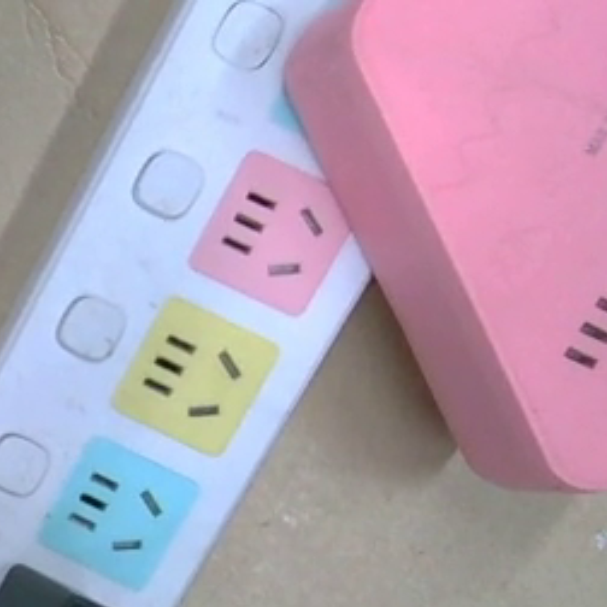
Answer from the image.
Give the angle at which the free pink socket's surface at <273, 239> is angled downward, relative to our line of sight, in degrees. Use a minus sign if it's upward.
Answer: -9
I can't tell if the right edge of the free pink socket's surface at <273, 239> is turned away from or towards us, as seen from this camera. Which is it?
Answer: Away.
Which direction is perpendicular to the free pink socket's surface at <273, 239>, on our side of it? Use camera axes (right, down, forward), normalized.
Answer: (0.41, -0.10, -0.91)
